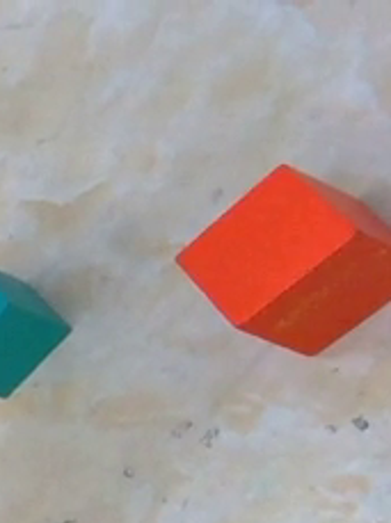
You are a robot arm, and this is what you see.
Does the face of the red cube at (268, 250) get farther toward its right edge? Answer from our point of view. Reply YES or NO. NO
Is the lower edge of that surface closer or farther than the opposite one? closer
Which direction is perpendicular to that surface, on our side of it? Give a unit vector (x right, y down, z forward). (-0.55, -0.34, -0.77)
